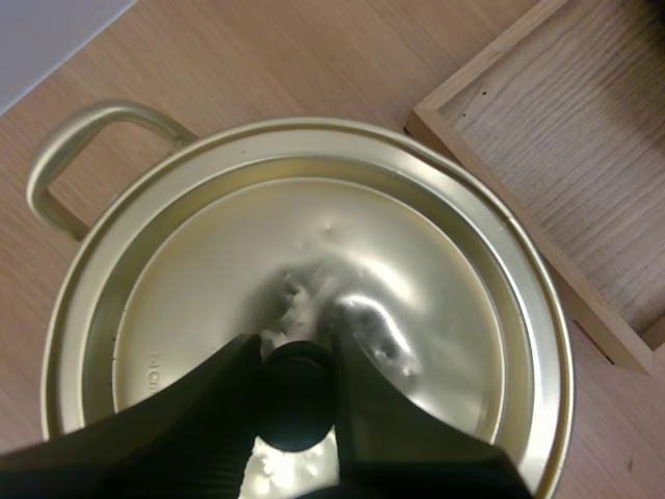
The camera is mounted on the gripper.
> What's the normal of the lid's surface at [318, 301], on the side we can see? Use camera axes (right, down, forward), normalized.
(-0.06, -0.04, -1.00)
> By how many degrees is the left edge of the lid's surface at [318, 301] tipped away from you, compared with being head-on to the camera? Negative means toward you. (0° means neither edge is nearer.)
5
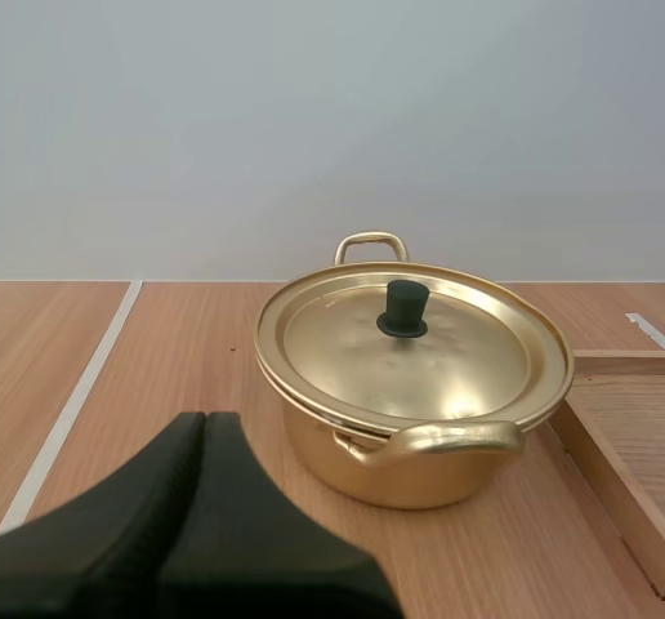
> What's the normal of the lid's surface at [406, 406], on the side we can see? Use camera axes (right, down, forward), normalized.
(0.02, -0.86, -0.51)
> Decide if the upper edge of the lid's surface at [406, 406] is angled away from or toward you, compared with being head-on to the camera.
Away from me.
